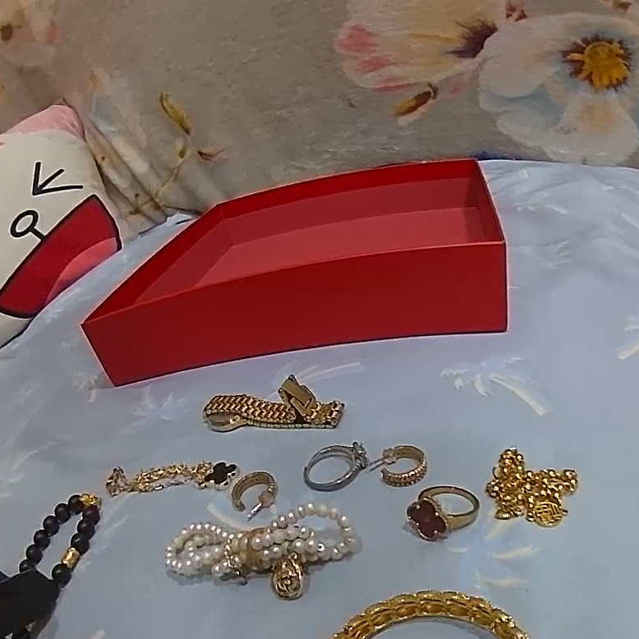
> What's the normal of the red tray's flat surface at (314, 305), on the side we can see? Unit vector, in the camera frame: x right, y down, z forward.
x=-0.19, y=0.46, z=-0.87
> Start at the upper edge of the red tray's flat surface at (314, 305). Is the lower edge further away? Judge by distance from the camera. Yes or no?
yes
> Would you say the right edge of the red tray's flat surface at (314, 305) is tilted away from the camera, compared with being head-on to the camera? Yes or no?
no
